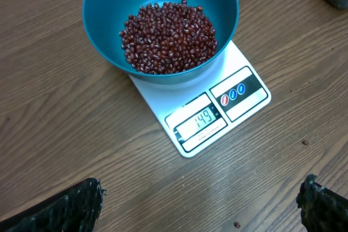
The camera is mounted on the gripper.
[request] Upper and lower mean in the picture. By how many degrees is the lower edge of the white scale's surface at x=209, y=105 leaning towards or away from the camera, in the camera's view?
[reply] Towards the camera by 12°
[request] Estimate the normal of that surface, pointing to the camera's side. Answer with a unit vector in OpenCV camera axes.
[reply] [-0.04, -0.16, -0.99]
